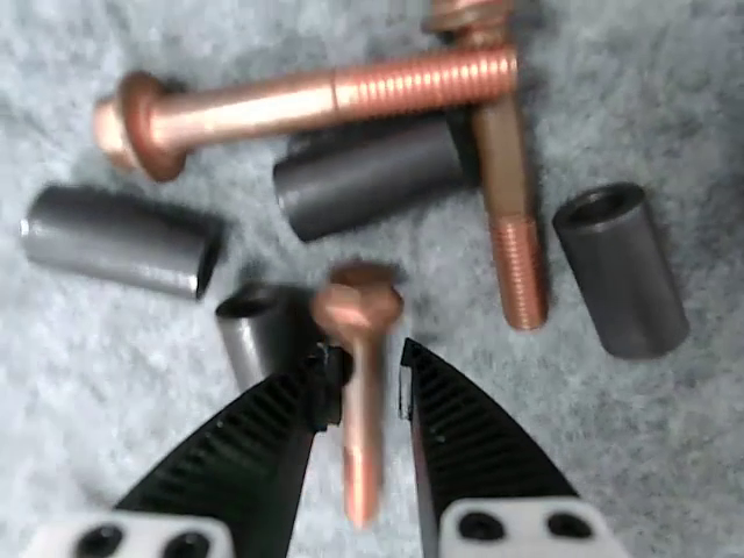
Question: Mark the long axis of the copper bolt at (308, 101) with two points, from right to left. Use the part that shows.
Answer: (516, 65) and (95, 137)

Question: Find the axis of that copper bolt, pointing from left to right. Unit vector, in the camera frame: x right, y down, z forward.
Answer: (0.98, -0.09, -0.19)

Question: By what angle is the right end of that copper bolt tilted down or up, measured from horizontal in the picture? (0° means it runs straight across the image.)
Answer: Up by 10 degrees.

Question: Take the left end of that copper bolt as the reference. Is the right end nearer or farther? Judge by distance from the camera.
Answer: Nearer.

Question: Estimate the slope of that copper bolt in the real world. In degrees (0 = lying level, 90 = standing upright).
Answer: 10 degrees.

